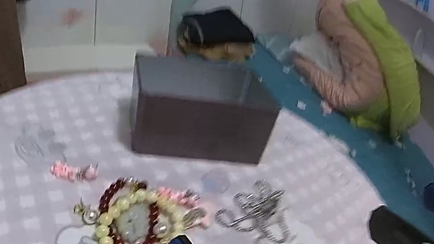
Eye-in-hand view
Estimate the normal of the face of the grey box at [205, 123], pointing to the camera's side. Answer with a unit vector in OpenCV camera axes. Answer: x=0.23, y=0.56, z=-0.80
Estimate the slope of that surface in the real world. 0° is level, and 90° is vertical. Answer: 90 degrees.
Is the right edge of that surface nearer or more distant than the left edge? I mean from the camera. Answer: More distant.
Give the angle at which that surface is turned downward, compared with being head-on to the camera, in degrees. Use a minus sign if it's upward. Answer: 35
